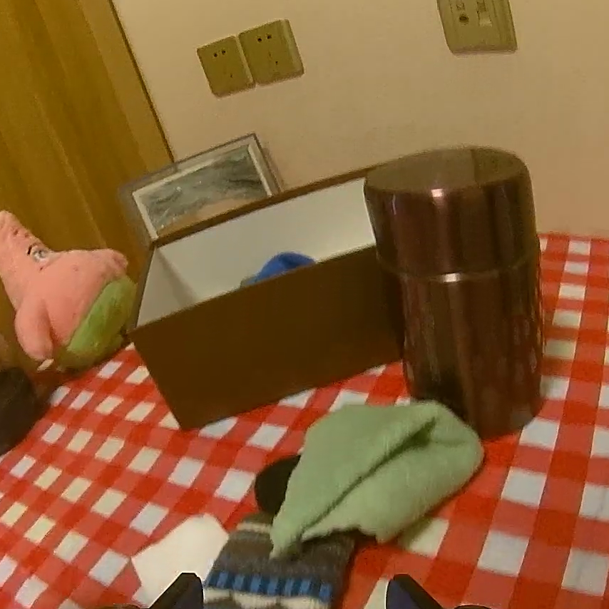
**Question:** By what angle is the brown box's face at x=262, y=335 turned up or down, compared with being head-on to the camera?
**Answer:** Down by 30°

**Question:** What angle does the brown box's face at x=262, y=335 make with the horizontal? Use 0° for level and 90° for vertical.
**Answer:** 89°

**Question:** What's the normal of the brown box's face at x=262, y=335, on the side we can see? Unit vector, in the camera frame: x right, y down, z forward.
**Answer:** (0.17, 0.44, -0.88)

